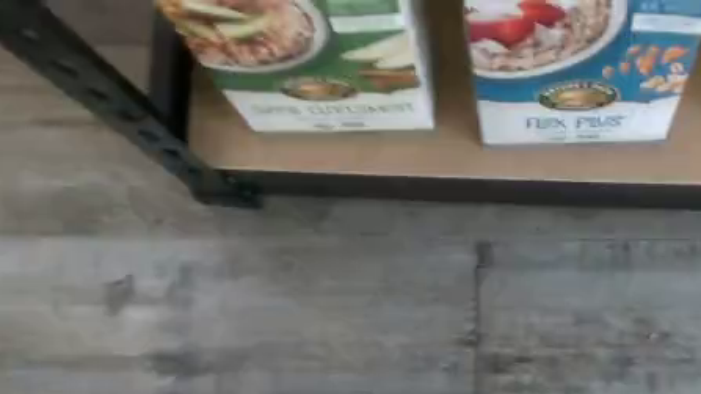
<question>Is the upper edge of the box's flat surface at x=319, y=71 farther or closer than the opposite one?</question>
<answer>closer</answer>
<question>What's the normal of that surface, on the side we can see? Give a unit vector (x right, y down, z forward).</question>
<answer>x=-0.01, y=0.96, z=-0.29</answer>
